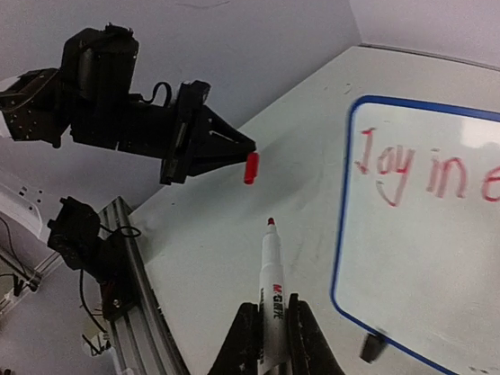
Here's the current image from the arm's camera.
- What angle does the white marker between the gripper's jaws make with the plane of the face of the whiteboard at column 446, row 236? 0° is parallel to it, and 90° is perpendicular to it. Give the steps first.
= Ends: upper column 272, row 218; lower column 274, row 374
Axis, lower to upper (right, down, forward): x=0.06, y=-0.37, z=0.93
Other normal: x=-0.80, y=0.22, z=-0.56
Result: 40°
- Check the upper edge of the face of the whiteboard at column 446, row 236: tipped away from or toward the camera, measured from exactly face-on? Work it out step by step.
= Normal (right, down, forward): x=-0.80, y=0.22, z=-0.56
Result: toward
